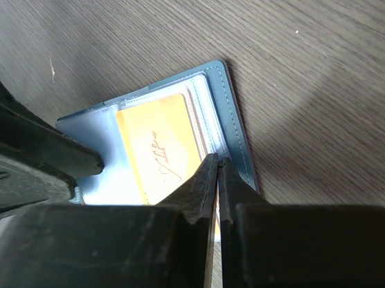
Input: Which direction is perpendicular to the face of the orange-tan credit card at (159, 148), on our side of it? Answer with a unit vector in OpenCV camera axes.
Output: (-0.58, 0.23, -0.78)
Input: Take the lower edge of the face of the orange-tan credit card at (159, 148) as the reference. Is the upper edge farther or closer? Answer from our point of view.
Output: Closer.
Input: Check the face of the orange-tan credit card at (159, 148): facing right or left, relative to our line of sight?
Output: Left.
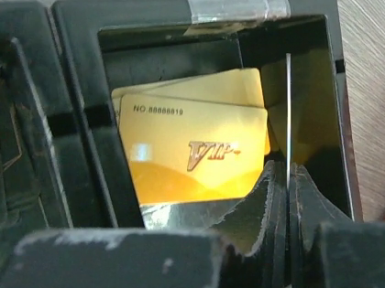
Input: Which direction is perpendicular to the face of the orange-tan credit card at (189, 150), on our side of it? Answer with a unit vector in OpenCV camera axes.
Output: (0.44, 0.11, -0.89)
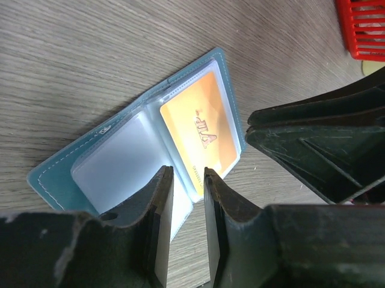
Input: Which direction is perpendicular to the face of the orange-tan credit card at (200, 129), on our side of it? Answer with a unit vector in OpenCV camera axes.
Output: (0.69, 0.21, -0.70)
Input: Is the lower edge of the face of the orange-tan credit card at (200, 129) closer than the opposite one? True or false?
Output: False.
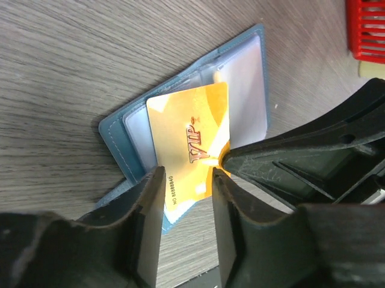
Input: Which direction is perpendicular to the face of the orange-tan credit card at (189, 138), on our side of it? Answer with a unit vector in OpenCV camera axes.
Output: (0.50, 0.32, -0.80)
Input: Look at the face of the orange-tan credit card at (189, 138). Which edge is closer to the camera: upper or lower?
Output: The upper edge.
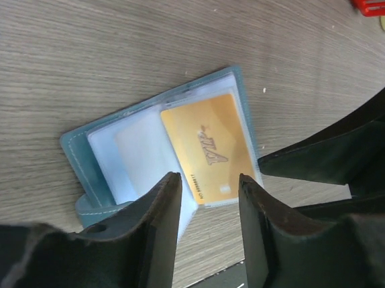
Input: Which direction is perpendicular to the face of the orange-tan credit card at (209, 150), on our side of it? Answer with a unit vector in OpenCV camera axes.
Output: (-0.35, 0.48, -0.80)
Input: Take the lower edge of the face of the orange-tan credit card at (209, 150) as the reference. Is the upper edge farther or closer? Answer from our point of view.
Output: Closer.
